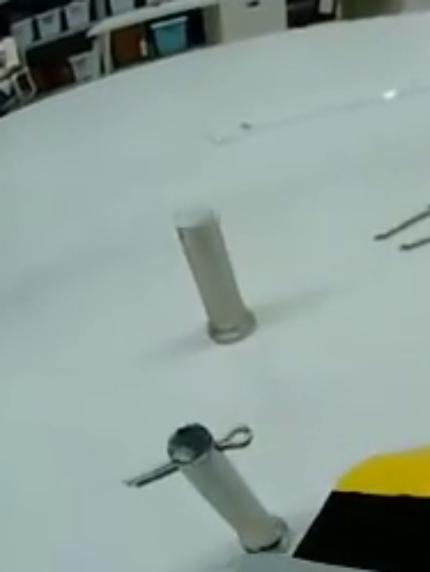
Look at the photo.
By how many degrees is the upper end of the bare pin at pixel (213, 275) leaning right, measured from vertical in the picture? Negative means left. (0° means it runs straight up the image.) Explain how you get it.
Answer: Ends: upper (192, 209); lower (238, 341)
Result: -19
